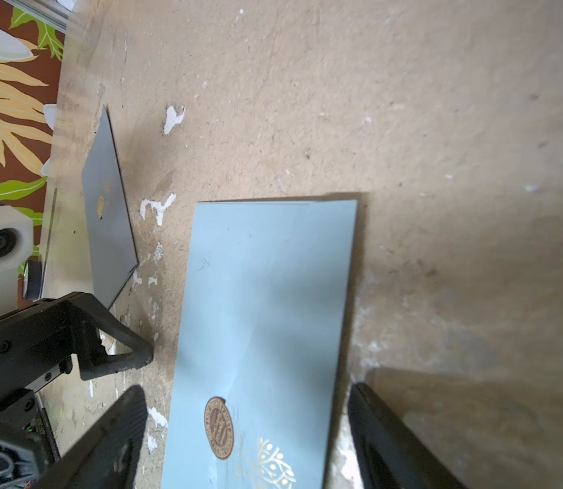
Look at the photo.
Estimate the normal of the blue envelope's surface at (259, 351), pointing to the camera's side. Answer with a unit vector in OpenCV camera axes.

[-0.62, -0.11, -0.77]

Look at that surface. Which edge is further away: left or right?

left

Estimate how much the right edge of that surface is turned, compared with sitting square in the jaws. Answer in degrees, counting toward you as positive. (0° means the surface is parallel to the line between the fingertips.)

46

